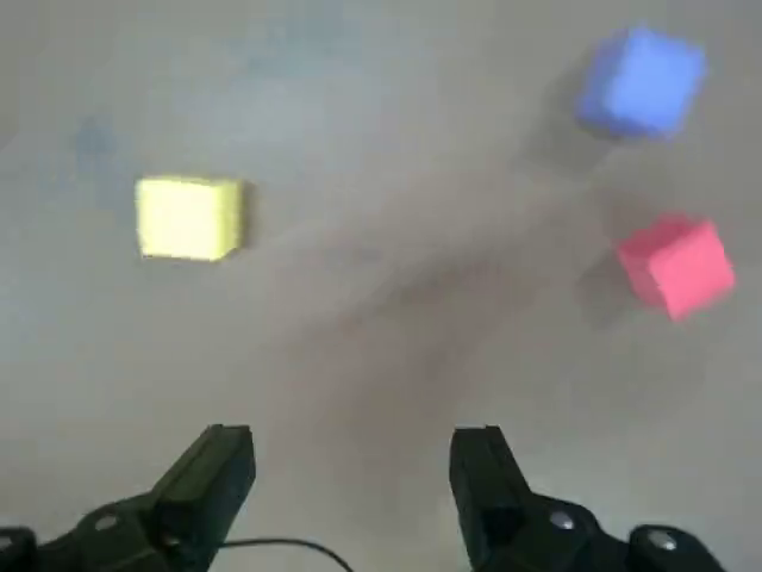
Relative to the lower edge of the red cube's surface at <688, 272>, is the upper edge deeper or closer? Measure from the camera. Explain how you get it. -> Normal (right, down, forward): [0.02, 0.26, -0.96]
Result: closer
